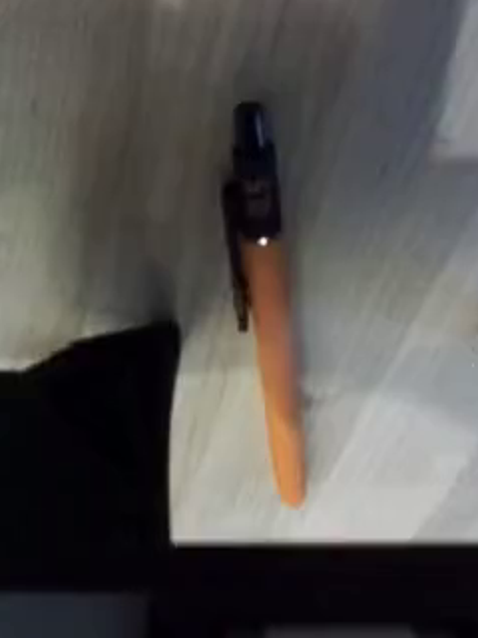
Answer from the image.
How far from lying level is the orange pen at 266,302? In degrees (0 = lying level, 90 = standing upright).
0°

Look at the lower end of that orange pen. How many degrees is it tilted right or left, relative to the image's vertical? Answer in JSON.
{"direction": "right", "degrees": 8}

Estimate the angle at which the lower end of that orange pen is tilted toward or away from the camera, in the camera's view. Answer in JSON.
{"direction": "away", "degrees": 44}

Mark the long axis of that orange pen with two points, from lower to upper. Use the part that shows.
294,505 and 239,104

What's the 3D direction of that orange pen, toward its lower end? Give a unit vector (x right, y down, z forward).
(0.12, 0.74, 0.66)

